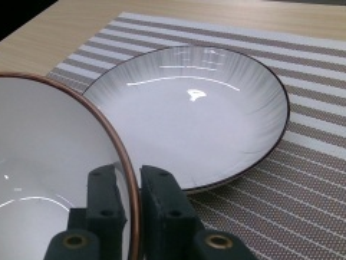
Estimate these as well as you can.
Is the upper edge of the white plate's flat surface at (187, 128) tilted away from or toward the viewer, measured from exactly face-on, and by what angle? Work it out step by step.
Normal (right, down, forward): x=-0.08, y=-0.70, z=-0.71
Result: 45° away

